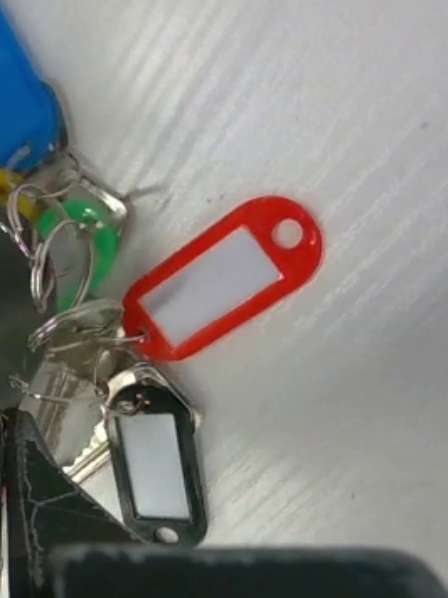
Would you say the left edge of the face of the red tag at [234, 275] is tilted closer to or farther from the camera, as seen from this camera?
Farther.

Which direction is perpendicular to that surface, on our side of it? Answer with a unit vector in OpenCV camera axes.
(-0.20, 0.20, -0.96)

